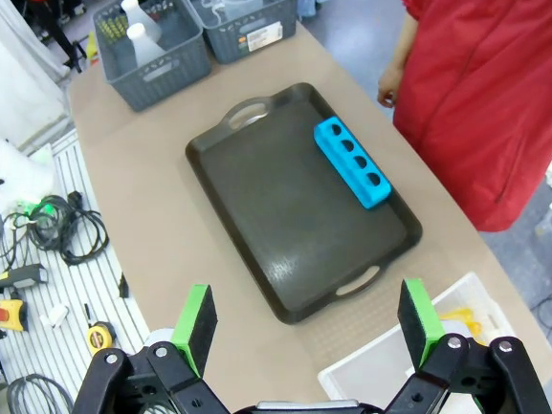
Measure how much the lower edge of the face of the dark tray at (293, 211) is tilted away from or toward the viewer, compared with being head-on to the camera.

18° toward.

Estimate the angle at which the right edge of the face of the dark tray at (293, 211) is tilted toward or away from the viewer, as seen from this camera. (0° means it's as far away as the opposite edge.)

3° toward.

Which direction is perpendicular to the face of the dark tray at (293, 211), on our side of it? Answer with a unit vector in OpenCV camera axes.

[-0.10, -0.32, -0.94]

